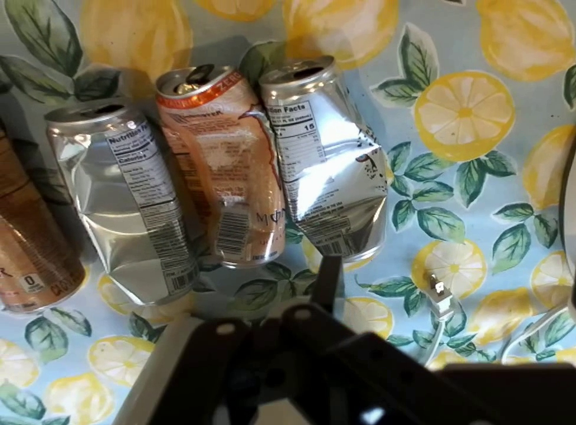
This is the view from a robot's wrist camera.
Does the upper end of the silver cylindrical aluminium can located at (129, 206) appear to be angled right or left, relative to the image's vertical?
Left
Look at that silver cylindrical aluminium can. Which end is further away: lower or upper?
The lower end
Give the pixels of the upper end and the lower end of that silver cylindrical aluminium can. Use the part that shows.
(86, 102) and (168, 301)
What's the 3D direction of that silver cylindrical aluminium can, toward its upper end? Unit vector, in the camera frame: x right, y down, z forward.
x=-0.14, y=-0.84, z=-0.53
